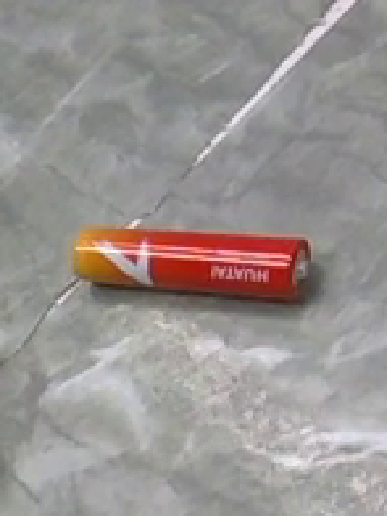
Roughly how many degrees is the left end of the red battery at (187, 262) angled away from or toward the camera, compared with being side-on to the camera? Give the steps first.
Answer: Ends: left (71, 254); right (309, 271)
Axis, right to left (right, down, forward): [-0.92, -0.09, 0.38]
Result: away by 23°
